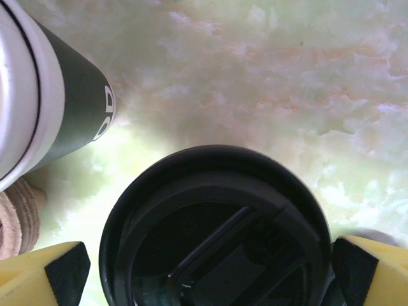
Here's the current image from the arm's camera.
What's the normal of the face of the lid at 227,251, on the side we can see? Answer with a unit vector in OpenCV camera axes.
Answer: [-0.05, 0.18, -0.98]
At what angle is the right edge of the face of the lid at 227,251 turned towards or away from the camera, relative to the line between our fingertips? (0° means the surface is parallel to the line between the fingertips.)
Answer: 2° towards
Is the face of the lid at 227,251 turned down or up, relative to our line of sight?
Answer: down
